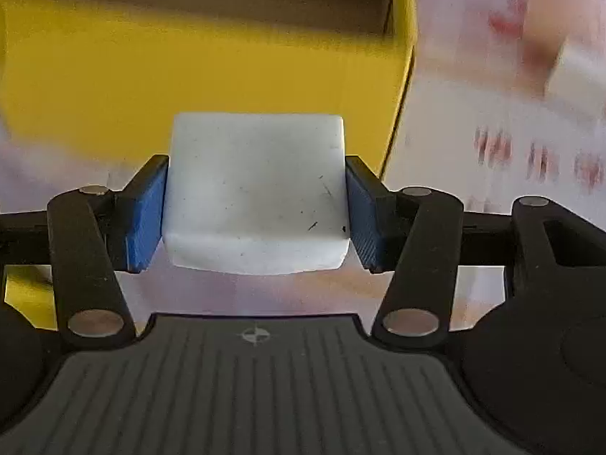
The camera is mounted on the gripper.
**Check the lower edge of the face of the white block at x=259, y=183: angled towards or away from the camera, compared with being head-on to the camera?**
Towards

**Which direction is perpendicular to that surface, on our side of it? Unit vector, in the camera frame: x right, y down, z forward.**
[0.09, -0.39, -0.92]

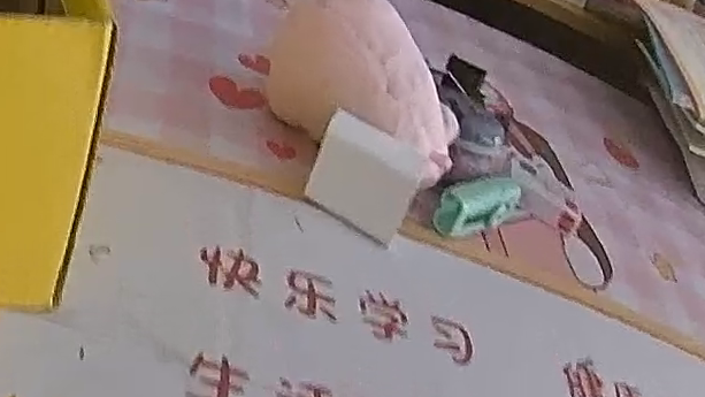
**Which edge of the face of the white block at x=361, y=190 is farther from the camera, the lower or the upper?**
Lower

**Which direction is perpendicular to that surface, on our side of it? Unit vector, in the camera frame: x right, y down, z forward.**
[-0.24, 0.39, -0.89]

